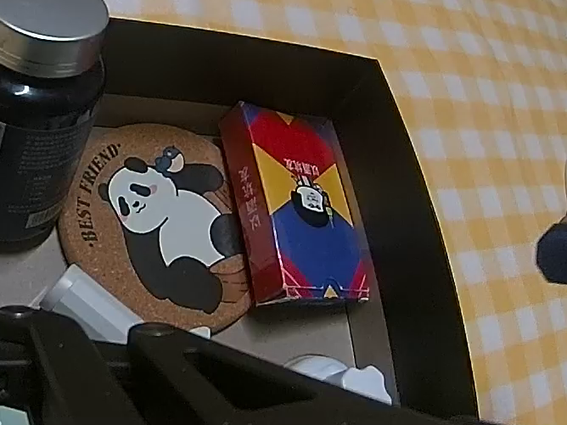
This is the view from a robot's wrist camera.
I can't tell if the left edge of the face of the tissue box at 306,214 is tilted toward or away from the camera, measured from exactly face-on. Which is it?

toward the camera

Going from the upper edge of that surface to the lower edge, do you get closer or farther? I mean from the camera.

closer

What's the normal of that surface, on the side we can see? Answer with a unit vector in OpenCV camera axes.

[0.67, -0.43, -0.61]

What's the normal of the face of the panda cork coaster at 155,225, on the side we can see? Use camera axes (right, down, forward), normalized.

[0.52, -0.44, -0.73]

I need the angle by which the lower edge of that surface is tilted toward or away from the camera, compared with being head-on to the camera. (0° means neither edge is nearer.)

27 degrees toward the camera

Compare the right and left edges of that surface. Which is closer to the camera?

the left edge

